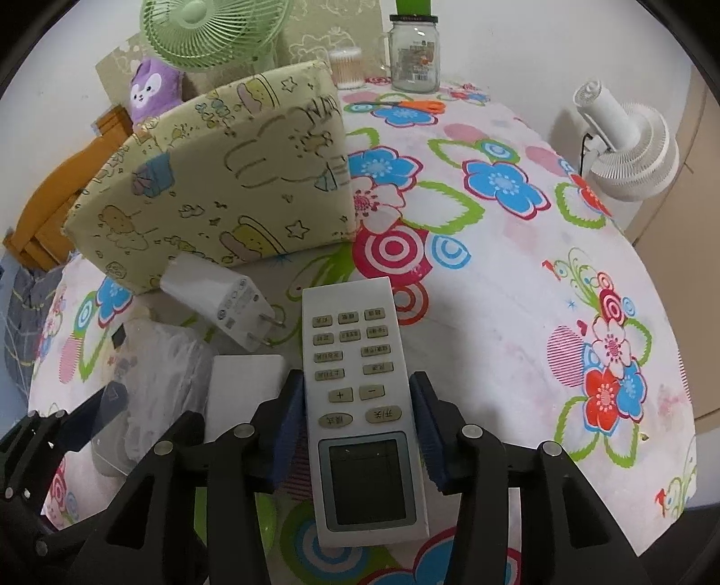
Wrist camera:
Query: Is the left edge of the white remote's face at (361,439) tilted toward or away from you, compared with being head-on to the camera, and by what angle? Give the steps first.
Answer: Normal (right, down, forward): [0.02, -0.60, -0.80]
Result: 2° toward
